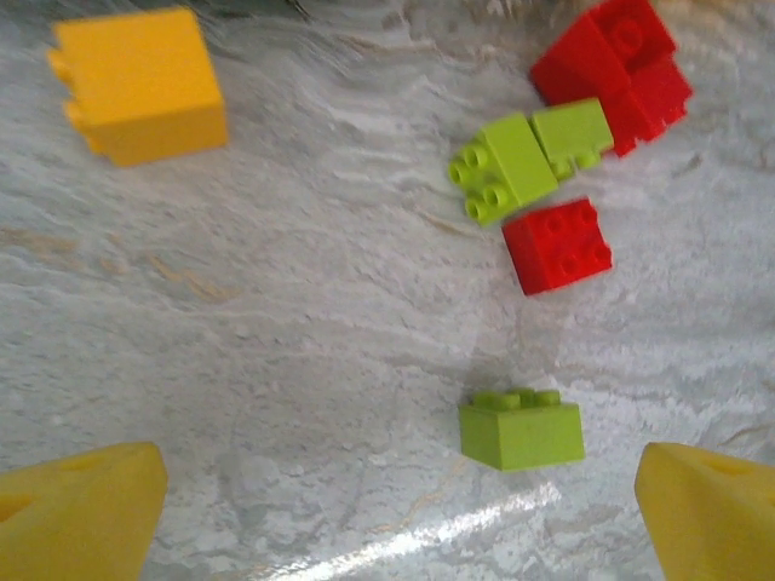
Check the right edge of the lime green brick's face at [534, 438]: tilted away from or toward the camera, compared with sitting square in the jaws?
away from the camera

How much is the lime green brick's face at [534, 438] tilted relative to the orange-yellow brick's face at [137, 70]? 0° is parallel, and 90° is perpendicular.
2 degrees

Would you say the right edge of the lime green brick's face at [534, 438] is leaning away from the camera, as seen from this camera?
yes

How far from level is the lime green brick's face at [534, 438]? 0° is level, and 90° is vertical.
2 degrees

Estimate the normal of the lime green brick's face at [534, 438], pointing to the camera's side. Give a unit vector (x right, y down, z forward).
[0.24, -0.14, -0.96]

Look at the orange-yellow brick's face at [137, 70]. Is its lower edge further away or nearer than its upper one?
nearer

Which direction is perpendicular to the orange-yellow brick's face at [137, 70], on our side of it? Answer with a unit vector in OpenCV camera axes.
[0.26, -0.11, -0.96]

